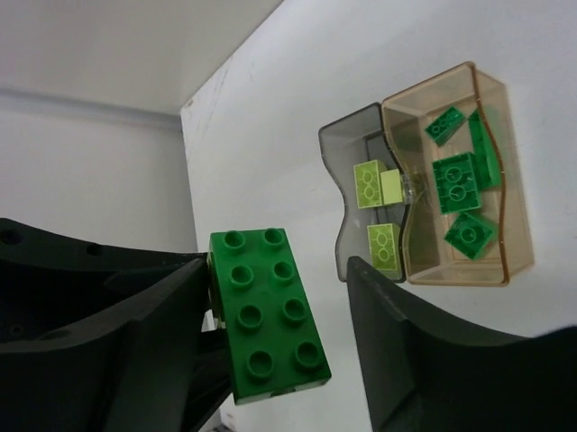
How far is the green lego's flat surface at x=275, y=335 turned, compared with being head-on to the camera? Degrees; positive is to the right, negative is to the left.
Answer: 5
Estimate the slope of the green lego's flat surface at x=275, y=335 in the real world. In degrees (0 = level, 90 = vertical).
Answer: 72°
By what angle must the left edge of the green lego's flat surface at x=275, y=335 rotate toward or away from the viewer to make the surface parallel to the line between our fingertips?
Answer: Turn it 7° away from the viewer
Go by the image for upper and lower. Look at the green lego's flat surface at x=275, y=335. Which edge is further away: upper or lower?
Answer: Upper
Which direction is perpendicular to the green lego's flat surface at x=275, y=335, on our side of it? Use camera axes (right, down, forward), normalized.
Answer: (0.11, -0.69, -0.72)
